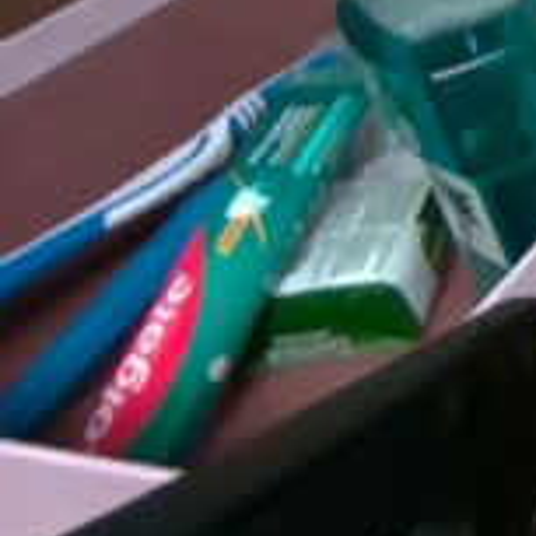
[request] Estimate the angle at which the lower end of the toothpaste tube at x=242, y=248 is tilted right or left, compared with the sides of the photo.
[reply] 29 deg left
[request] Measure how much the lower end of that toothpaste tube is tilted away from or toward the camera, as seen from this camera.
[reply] 18 deg toward
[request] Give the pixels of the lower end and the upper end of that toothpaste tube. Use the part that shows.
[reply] x=126, y=458 and x=339, y=68
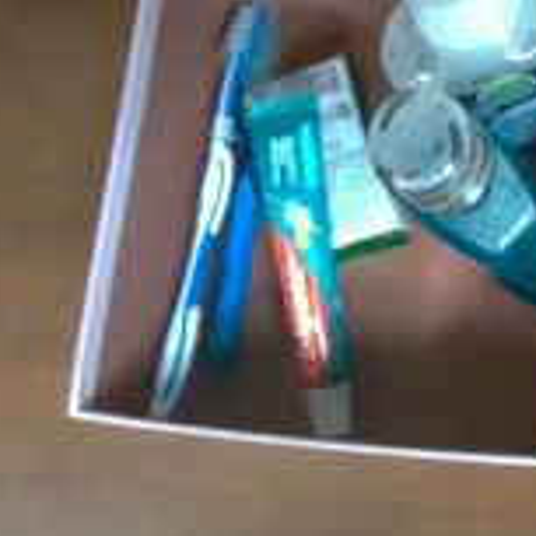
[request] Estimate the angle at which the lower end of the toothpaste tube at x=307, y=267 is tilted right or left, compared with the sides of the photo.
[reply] 10 deg right
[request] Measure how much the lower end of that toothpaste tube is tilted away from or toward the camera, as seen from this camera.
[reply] 4 deg away
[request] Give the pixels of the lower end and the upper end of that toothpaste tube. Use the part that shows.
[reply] x=336, y=437 and x=279, y=97
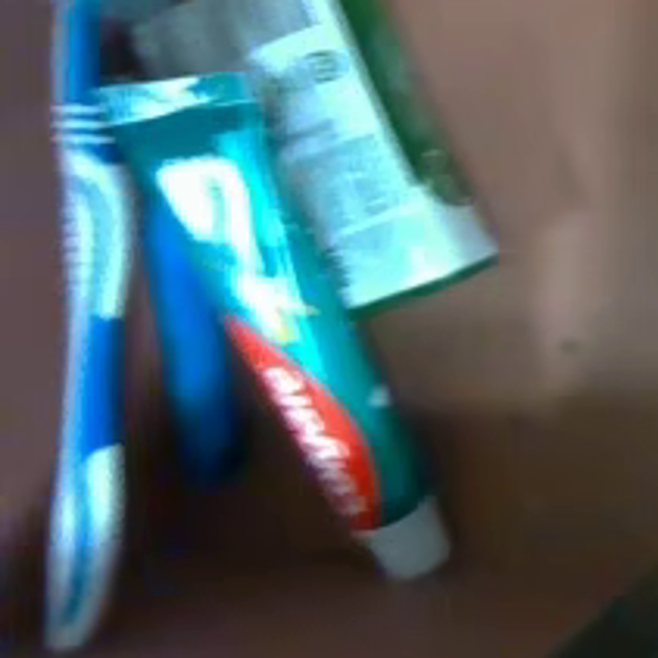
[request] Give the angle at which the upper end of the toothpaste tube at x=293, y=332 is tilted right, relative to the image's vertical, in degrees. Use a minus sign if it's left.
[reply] -30
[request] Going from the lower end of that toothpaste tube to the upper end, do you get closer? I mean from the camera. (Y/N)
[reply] Y
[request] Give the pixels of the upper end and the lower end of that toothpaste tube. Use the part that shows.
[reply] x=148, y=75 and x=429, y=571
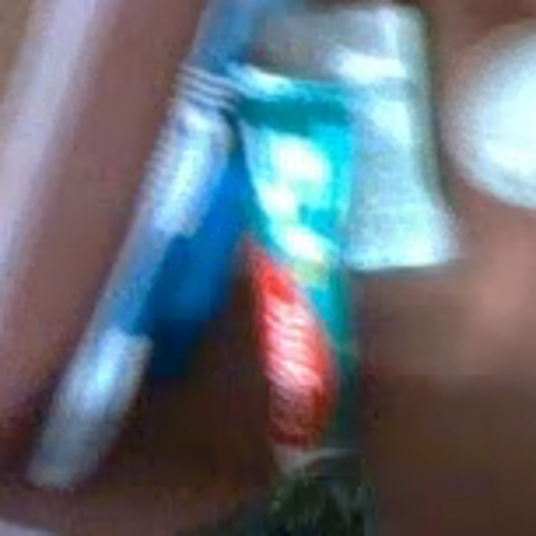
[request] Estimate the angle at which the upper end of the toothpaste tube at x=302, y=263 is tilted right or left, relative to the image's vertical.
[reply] 2 deg left
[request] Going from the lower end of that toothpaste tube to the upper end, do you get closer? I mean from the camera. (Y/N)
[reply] Y
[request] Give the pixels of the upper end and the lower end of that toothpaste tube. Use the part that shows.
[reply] x=295, y=67 and x=309, y=464
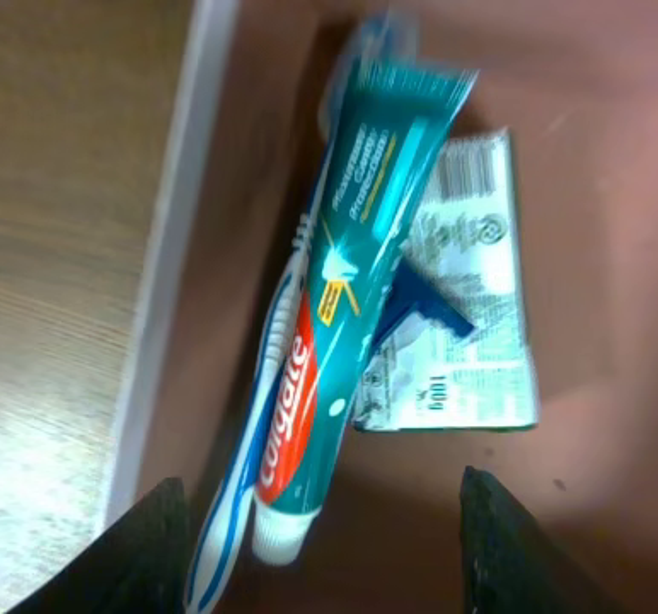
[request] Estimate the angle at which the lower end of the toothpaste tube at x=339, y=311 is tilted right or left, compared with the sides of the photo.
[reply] 16 deg left
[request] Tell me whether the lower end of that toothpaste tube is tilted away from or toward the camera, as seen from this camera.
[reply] Away
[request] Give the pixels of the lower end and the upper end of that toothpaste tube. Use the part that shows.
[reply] x=267, y=563 and x=411, y=57
